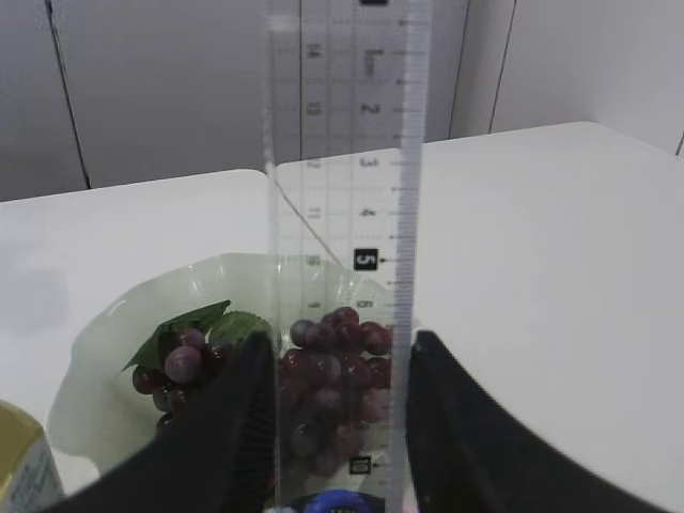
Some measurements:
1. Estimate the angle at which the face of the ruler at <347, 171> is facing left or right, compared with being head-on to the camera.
2° left
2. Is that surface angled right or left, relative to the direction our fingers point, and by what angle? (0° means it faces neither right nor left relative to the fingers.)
4° left
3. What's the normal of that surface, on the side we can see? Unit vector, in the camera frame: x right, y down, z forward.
(-0.04, 0.27, -0.96)
